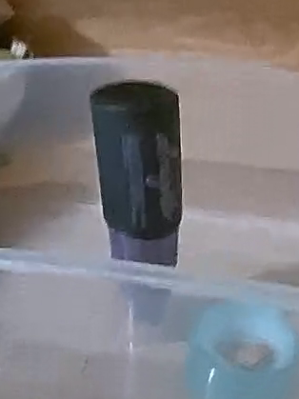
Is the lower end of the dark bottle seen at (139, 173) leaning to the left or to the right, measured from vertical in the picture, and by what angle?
Right by 4 deg

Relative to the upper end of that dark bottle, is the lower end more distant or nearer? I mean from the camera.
More distant

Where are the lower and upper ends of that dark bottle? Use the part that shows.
(144, 267) and (130, 81)

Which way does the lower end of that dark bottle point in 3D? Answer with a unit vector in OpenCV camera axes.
[0.03, 0.88, 0.48]

